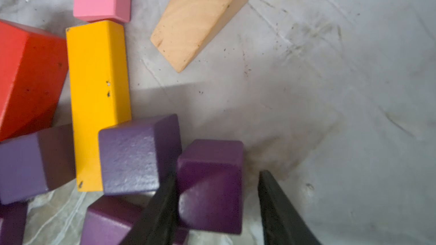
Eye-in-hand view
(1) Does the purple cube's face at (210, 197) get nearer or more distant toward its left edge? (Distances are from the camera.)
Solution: more distant
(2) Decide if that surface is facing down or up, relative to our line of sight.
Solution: down
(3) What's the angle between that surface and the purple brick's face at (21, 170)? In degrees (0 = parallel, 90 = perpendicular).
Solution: 2°
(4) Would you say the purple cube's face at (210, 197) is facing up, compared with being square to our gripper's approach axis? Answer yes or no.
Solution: yes
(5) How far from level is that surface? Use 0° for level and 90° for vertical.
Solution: 1°
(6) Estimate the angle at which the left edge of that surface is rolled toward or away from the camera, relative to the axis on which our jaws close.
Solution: 9° away from the camera
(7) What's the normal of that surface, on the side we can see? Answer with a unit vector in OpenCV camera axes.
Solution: [-0.18, 0.19, -0.97]
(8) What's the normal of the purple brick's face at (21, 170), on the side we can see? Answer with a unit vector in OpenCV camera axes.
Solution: [-0.15, 0.20, -0.97]
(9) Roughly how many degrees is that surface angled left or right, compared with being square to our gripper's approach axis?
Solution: 9° left
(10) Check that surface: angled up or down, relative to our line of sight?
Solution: down
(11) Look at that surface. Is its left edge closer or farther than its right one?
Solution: farther
